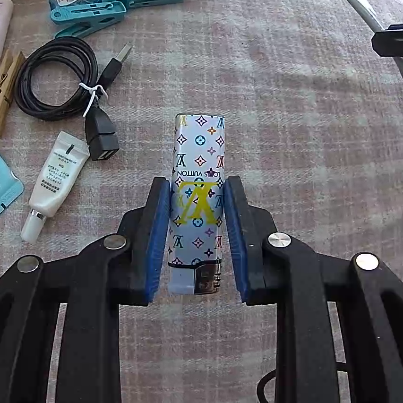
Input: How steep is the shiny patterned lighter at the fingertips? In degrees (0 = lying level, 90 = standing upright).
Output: 3 degrees
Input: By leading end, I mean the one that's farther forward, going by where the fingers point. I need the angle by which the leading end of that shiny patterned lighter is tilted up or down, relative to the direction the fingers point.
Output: 55 degrees up
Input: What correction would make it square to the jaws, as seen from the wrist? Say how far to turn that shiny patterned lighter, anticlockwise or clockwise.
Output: Turn it 2 degrees anticlockwise
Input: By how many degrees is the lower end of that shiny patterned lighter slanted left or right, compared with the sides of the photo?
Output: 2 degrees left
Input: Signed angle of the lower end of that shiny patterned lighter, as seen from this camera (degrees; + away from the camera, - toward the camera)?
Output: -1
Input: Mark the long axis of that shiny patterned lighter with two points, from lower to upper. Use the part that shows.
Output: (194, 294) and (198, 113)
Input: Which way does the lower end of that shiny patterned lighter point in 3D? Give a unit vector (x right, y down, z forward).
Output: [-0.02, 1.00, -0.03]
